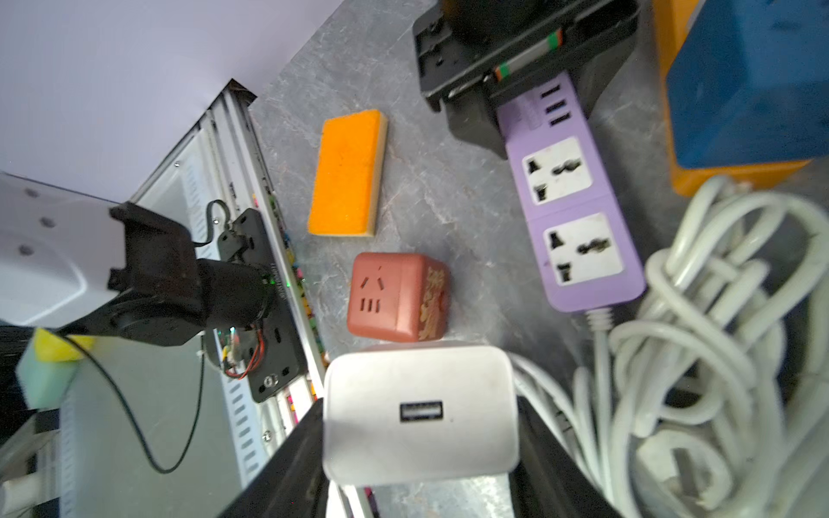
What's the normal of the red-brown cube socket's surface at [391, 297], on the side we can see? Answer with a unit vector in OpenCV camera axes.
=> (-0.40, -0.13, -0.91)
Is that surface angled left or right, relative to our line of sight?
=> Left
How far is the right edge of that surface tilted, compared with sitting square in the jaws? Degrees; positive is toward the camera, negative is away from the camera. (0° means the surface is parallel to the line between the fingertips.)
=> 24
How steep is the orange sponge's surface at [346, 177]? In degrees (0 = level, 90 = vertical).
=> 1°
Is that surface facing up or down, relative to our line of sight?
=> Up
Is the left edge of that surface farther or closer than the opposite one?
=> Farther
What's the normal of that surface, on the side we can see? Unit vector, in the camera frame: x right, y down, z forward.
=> (-0.41, -0.16, -0.90)
